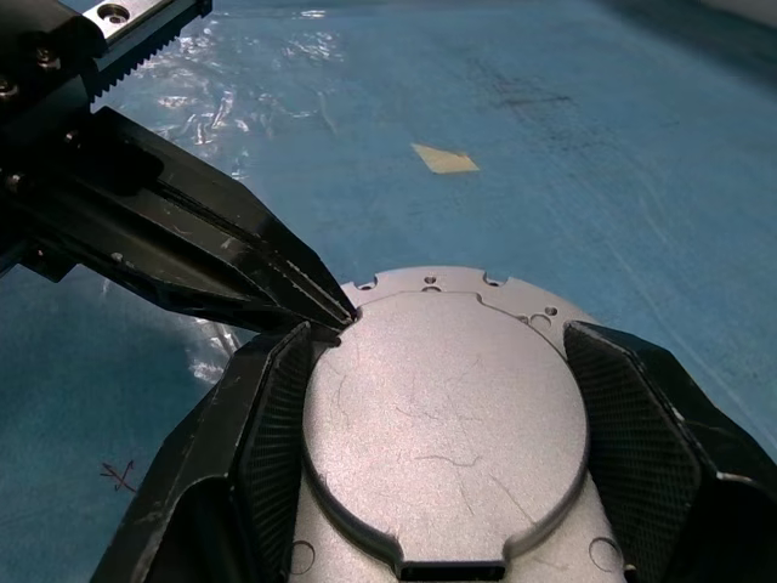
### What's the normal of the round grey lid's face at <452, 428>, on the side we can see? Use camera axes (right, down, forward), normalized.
x=-0.03, y=-0.72, z=-0.69

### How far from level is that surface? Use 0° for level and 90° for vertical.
8°.

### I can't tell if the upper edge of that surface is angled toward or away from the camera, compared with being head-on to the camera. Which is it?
Away.

